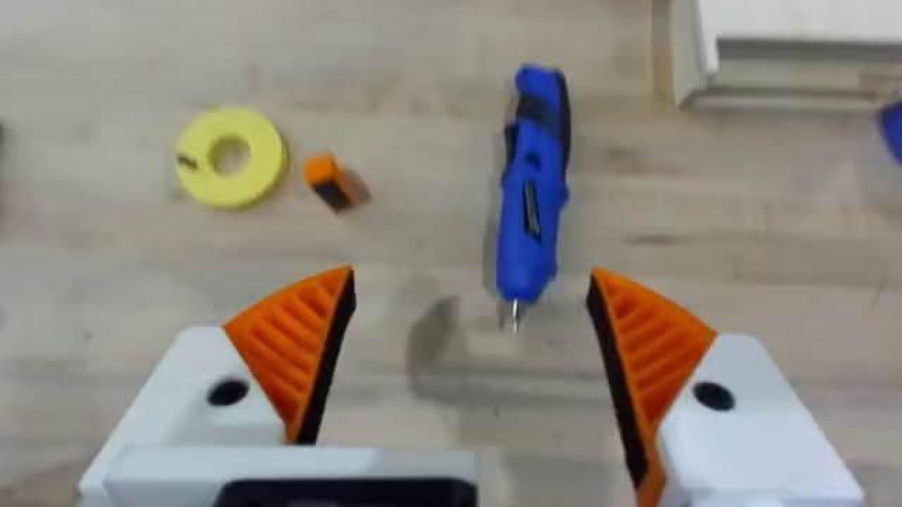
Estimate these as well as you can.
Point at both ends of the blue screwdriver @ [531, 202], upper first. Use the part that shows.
[549, 66] and [514, 331]
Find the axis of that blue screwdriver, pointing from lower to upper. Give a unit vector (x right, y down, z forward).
(0.16, -0.97, 0.20)
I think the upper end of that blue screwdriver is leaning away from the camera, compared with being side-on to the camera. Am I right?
Yep
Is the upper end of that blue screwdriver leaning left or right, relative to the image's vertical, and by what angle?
8 deg right
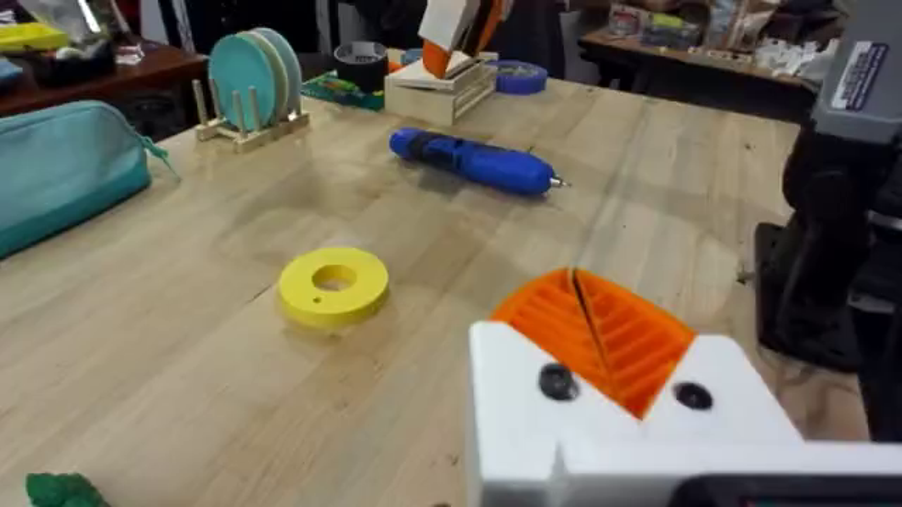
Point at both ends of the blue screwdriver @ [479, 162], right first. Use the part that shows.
[568, 186] and [390, 137]
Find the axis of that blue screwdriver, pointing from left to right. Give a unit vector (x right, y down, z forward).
(0.86, 0.32, -0.39)
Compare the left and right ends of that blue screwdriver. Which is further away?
Left
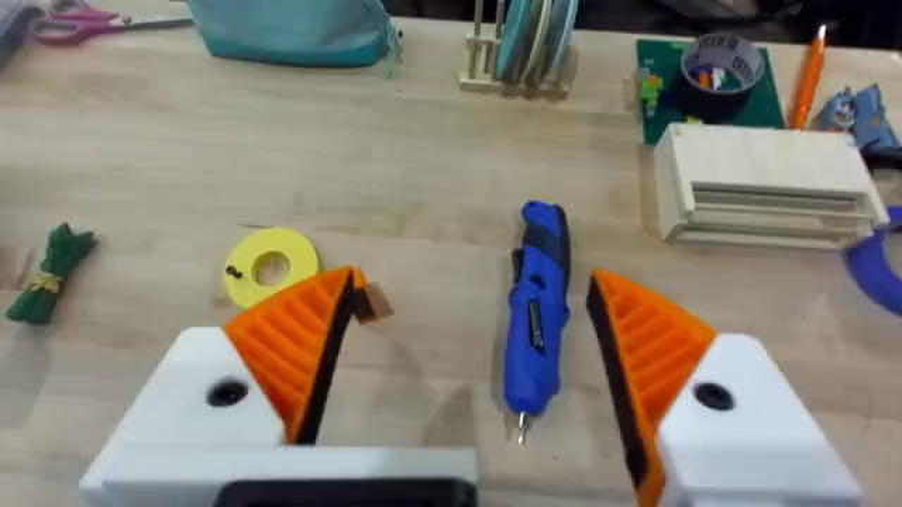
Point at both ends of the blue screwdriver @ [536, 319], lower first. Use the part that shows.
[526, 443] and [546, 202]
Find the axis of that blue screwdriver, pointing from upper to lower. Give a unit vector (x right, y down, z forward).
(-0.16, 0.89, -0.43)
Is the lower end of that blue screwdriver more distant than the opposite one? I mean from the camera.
Nope
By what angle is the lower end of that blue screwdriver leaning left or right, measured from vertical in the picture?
5 deg left
